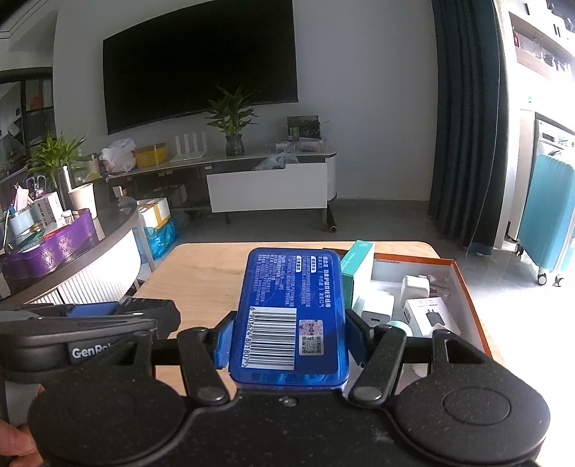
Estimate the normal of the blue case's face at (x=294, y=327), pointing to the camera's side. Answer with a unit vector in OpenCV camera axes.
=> [-0.04, -0.73, -0.68]
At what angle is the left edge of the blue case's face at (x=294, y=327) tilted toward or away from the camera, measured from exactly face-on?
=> away by 1°
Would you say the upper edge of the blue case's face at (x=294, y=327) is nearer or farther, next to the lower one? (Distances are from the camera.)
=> farther
